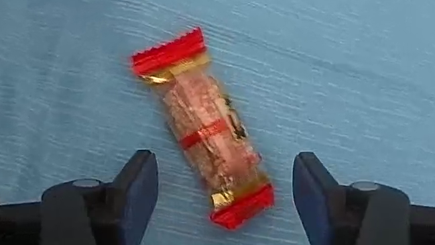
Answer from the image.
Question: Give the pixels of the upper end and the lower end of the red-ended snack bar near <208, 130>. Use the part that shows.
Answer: <165, 39> and <252, 219>

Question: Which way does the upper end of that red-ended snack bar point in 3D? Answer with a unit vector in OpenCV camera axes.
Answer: [-0.43, -0.89, 0.17]

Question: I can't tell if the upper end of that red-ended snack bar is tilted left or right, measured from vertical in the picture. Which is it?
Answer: left

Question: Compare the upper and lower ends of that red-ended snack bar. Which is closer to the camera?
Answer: the lower end

